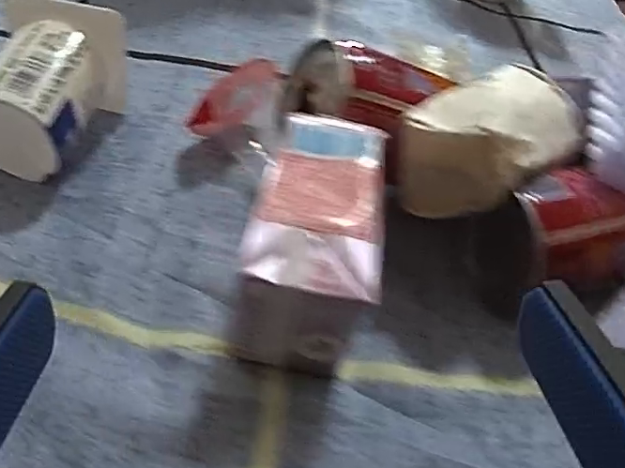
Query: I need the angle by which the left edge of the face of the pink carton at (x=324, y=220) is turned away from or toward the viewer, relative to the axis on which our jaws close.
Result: 5 degrees toward
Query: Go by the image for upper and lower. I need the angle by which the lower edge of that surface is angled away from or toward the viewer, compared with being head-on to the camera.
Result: 39 degrees toward
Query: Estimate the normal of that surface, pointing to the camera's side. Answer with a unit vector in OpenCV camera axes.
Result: x=0.14, y=-0.60, z=-0.79
